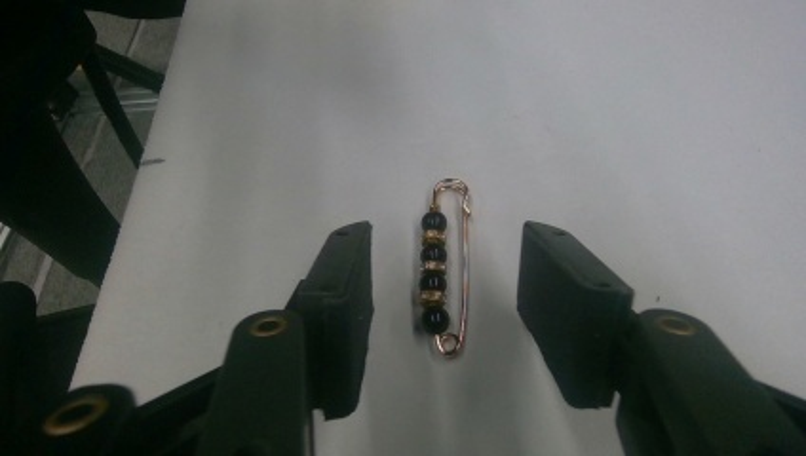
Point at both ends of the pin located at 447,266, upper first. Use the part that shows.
451,179 and 442,356
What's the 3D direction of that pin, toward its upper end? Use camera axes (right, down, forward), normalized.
[0.10, -0.84, 0.53]
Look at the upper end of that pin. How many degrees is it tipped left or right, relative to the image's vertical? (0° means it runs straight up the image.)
3 degrees right
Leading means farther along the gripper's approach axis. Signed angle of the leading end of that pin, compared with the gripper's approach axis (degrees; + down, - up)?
-40
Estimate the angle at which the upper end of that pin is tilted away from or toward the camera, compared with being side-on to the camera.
28 degrees away
